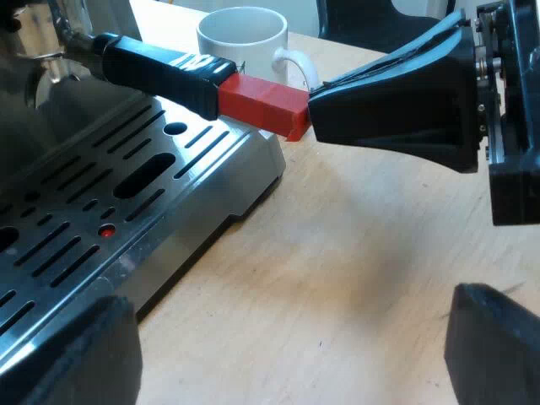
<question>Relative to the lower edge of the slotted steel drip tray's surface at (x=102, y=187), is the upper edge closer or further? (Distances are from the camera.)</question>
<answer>Further</answer>
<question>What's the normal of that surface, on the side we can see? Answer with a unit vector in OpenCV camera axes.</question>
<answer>(-0.03, -0.74, -0.67)</answer>
